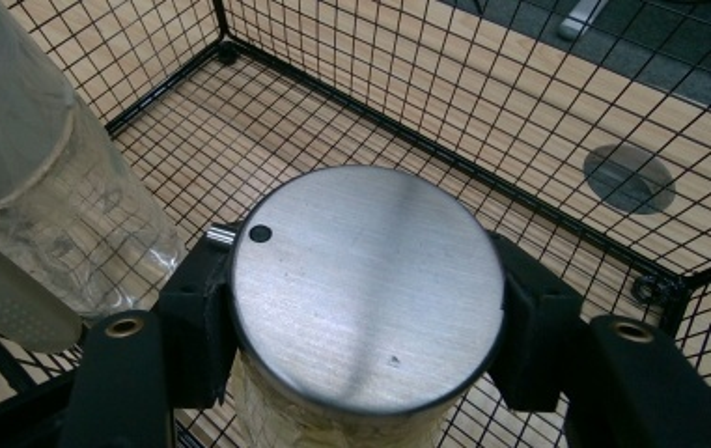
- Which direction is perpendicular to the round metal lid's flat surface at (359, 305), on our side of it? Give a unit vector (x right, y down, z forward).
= x=0.13, y=-0.58, z=-0.80
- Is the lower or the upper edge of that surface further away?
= The upper edge
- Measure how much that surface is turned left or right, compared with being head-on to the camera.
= Right by 9 deg
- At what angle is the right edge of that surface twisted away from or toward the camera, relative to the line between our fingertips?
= Away from the camera by 2 deg
